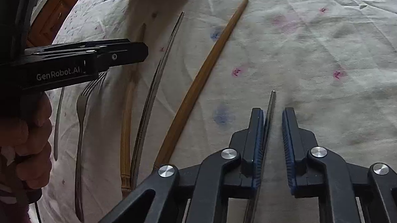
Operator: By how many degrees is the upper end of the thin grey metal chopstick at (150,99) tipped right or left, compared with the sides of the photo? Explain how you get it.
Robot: Ends: upper (183,11); lower (131,190)
Result: 16 deg right
